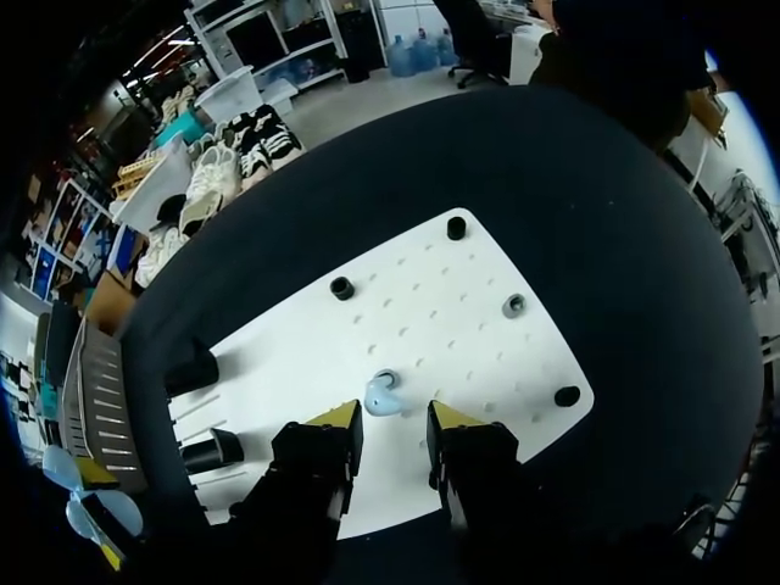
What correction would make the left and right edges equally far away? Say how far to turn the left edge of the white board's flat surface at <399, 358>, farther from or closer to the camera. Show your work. Normal (right, down, forward): x=-0.18, y=-0.38, z=-0.91
Result: turn it 8 degrees closer to the camera
